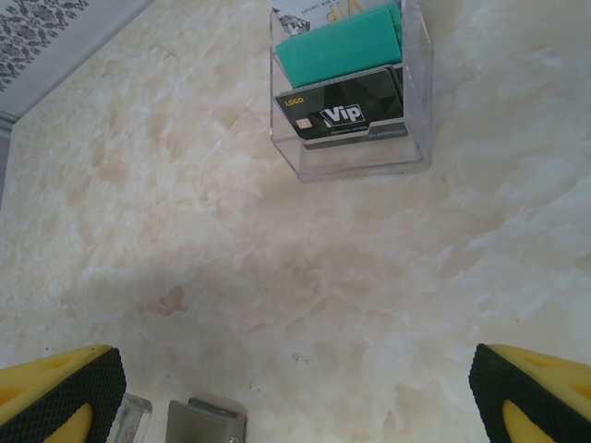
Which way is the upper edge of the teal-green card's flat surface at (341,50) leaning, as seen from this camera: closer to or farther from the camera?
closer to the camera
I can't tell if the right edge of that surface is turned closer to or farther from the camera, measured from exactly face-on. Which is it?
closer to the camera
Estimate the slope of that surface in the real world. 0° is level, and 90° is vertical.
52°
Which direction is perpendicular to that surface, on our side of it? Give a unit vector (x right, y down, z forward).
[-0.40, 0.66, -0.64]
